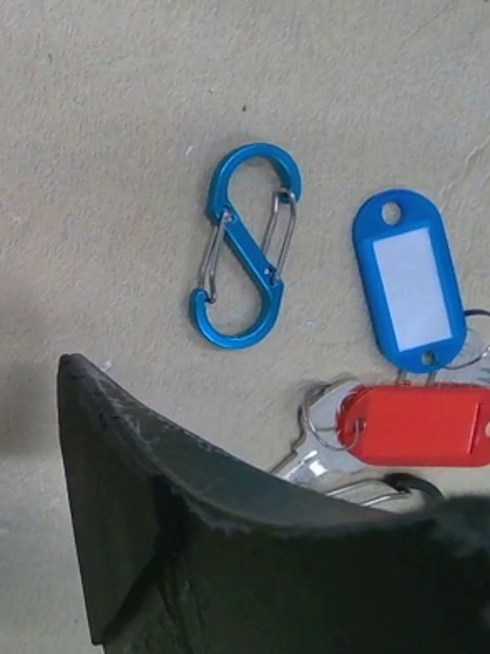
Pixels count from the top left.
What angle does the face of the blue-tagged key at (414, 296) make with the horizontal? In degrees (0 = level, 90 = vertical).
3 degrees
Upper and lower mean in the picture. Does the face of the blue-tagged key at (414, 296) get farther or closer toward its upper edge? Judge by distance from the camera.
Closer
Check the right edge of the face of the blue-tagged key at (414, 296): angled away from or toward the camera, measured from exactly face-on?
Away
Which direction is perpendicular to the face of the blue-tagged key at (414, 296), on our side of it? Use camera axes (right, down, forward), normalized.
(0.40, 0.17, -0.90)
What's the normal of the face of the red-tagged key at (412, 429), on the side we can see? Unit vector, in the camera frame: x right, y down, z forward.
(0.46, 0.18, -0.87)
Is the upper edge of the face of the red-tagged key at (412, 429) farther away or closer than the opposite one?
Closer
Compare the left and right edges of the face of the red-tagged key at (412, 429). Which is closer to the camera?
Left
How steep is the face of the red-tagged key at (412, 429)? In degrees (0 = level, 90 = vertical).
1 degree
